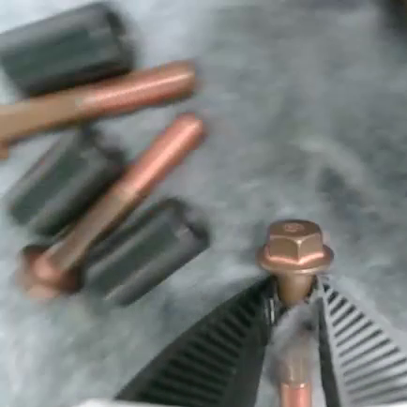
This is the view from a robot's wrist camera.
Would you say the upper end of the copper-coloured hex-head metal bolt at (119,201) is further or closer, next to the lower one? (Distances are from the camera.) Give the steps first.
Ends: upper (199,119); lower (27,293)
Axis, lower to upper (right, down, forward): [0.68, -0.67, -0.29]
Result: closer
